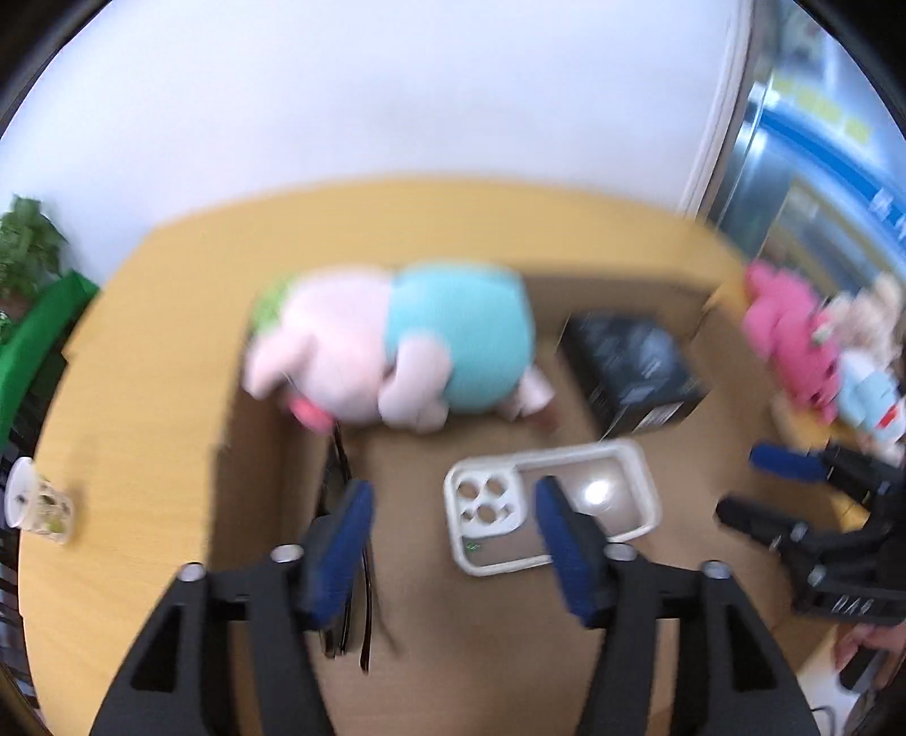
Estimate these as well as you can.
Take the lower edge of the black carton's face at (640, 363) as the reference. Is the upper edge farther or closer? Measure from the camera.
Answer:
Farther
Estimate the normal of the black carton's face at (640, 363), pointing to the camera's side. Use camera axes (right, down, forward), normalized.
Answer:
x=0.06, y=-0.64, z=-0.77
